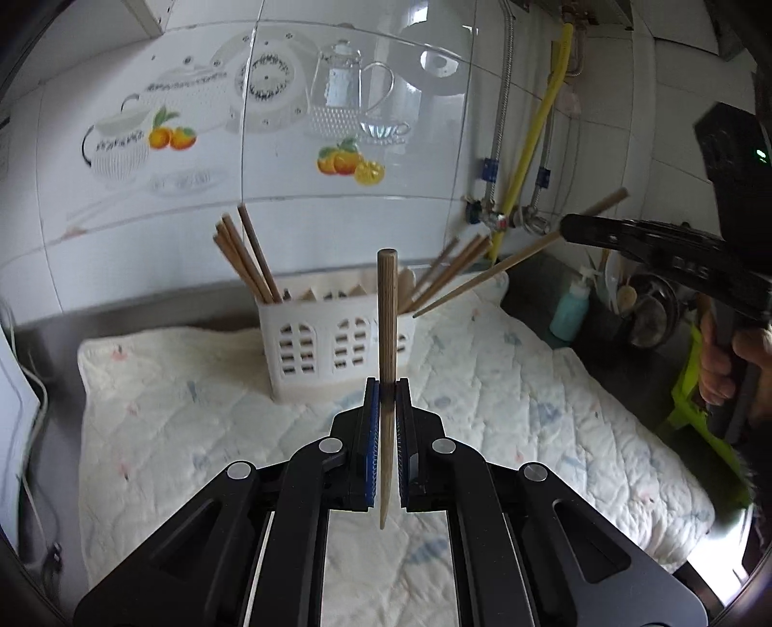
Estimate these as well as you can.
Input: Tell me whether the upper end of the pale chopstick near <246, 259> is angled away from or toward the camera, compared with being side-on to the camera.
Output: toward the camera
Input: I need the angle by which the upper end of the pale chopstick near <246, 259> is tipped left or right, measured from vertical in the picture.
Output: left by 29°
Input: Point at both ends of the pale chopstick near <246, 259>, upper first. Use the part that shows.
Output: <223, 214> and <271, 303>
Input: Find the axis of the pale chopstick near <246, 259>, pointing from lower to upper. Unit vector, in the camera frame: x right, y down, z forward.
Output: (-0.16, -0.66, -0.74)
